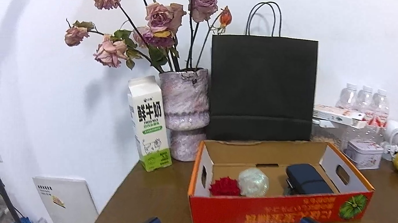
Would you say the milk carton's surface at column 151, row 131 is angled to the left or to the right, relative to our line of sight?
right

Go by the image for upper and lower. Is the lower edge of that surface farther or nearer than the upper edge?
farther

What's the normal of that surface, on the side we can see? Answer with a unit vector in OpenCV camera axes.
x=0.46, y=0.18, z=-0.87

